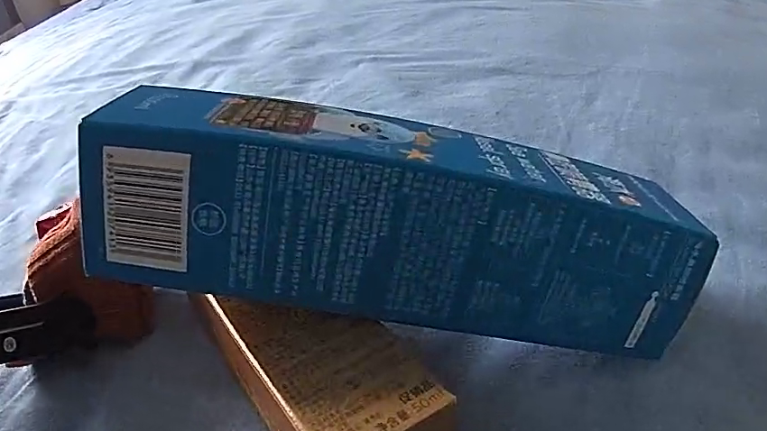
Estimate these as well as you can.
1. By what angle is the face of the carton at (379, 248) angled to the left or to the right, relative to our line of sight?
3° to the right
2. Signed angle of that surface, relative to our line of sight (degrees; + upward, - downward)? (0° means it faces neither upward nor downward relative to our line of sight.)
-25
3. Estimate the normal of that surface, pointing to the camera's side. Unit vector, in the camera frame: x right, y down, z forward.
x=0.05, y=0.37, z=-0.93
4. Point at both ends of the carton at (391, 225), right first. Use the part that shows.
(707, 295) and (71, 176)
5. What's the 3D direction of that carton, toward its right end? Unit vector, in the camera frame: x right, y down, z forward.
x=0.98, y=0.19, z=0.12
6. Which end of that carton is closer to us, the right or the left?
the left end
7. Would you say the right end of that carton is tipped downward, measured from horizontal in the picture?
yes
